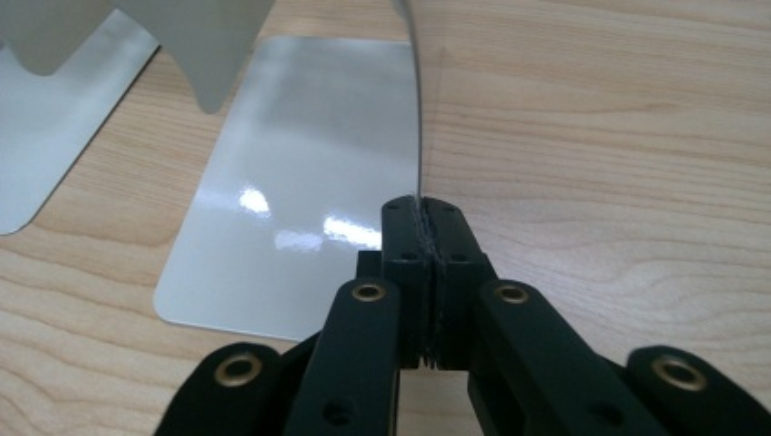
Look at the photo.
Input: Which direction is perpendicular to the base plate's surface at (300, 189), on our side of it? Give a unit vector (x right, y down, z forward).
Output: x=-0.08, y=-0.44, z=-0.89
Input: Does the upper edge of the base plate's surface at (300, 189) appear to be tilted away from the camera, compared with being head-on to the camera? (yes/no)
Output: Yes
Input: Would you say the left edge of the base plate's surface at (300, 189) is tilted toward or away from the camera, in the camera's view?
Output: Away
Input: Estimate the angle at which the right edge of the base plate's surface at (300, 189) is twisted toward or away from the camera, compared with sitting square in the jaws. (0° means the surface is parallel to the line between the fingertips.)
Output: Toward by 5°
